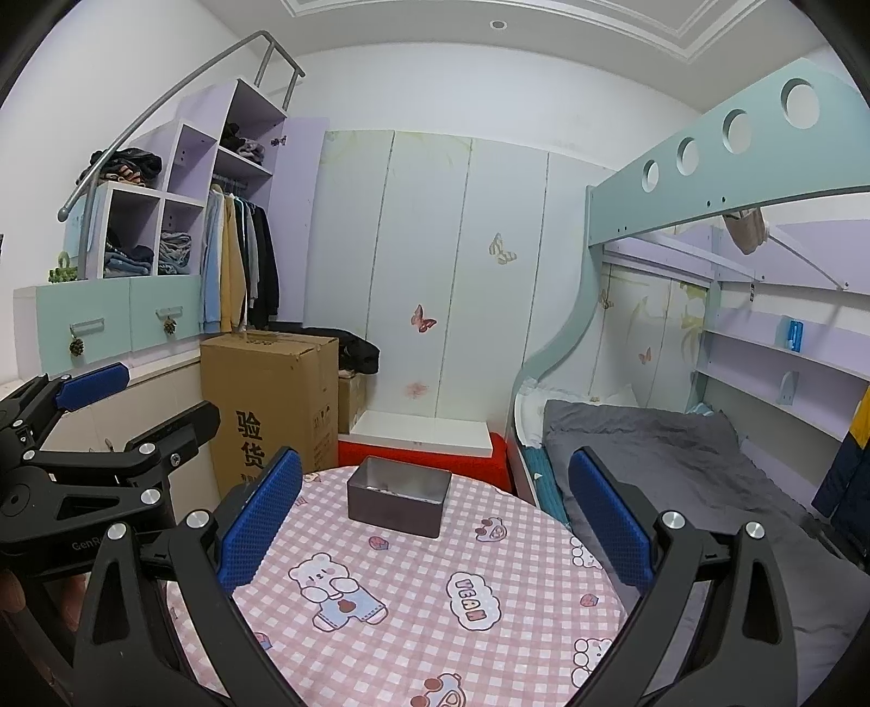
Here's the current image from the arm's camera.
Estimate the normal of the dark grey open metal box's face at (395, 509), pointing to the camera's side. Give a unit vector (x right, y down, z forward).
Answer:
[-0.17, 0.17, -0.97]
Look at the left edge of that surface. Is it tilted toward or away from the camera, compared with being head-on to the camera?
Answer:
Away from the camera
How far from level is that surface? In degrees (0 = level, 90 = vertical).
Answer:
90°
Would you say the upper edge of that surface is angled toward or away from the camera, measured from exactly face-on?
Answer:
Toward the camera
